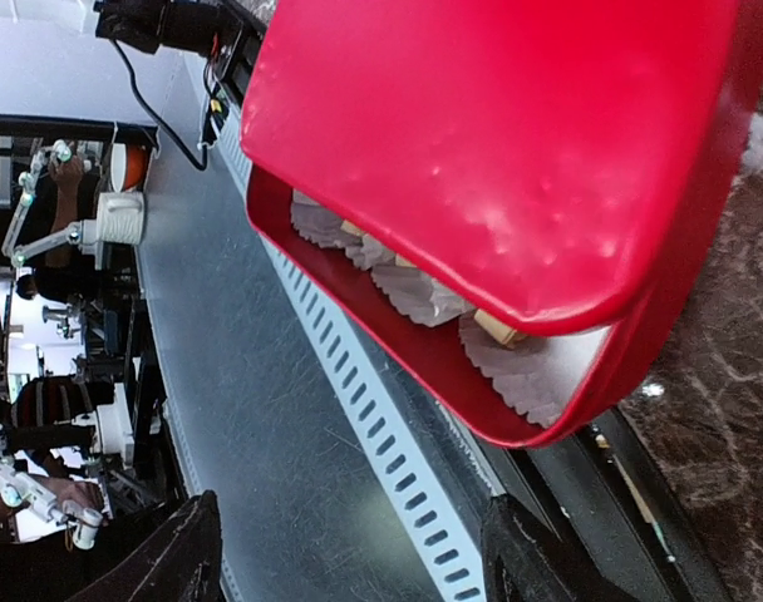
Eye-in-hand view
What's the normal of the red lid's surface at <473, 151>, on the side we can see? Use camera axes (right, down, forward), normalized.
[-0.73, -0.02, -0.68]
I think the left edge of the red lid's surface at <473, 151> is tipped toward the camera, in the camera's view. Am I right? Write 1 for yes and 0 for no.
0
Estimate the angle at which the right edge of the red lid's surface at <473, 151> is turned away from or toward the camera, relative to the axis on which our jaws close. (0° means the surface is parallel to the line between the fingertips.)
Toward by 51 degrees
